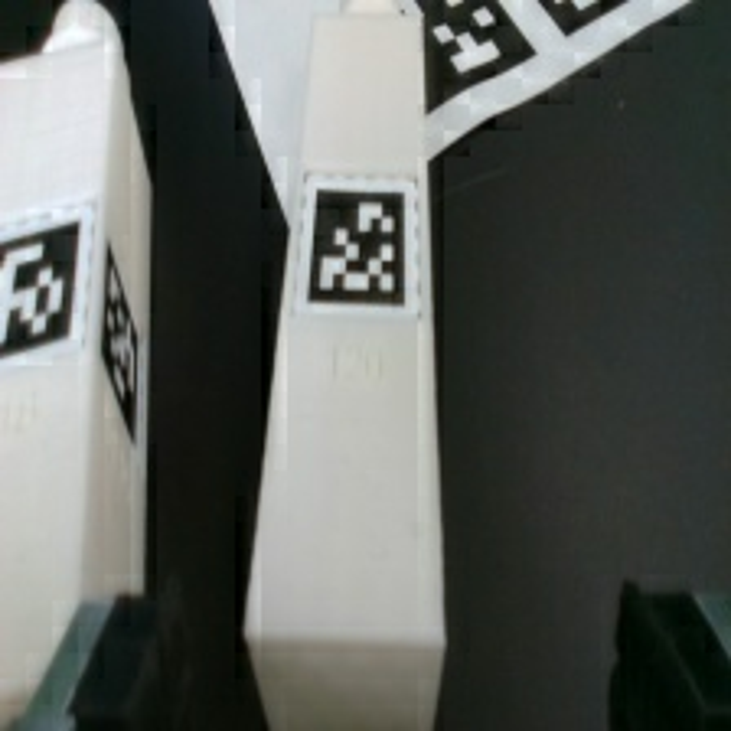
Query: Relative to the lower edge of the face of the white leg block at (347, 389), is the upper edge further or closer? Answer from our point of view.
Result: further
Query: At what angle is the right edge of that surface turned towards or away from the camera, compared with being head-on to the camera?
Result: towards by 4 degrees
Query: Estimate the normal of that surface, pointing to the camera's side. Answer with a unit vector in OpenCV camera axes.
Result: x=-0.02, y=-0.65, z=-0.76
